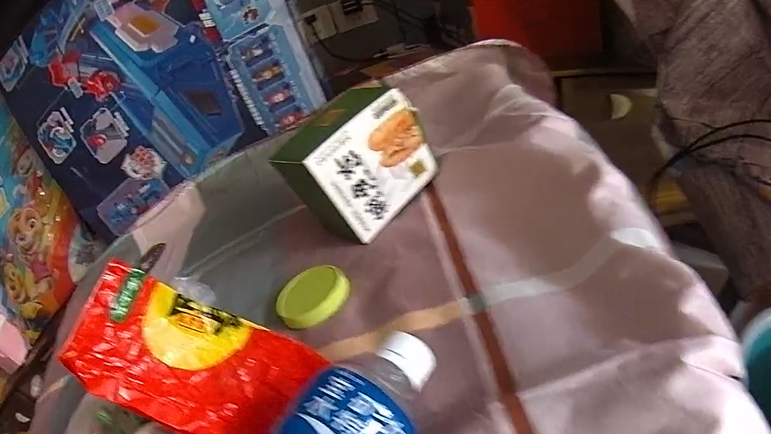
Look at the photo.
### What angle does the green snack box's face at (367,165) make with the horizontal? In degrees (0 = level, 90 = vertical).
87°

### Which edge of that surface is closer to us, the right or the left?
the left edge

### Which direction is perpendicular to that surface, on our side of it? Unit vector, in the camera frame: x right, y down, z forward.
x=0.62, y=0.20, z=-0.76

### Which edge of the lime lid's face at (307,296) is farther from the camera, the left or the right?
the left edge

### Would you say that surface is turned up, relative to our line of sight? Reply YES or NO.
YES

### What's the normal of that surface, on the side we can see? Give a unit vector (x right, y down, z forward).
x=-0.34, y=-0.78, z=-0.52

